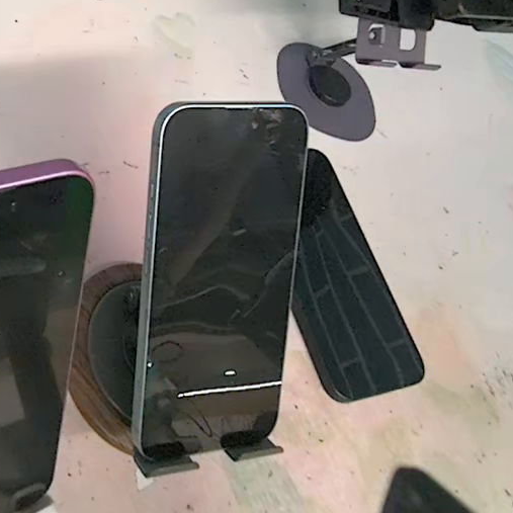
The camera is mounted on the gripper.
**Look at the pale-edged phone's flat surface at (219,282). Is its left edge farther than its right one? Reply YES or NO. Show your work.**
Normal (right, down, forward): [0.55, 0.36, -0.75]
Result: NO

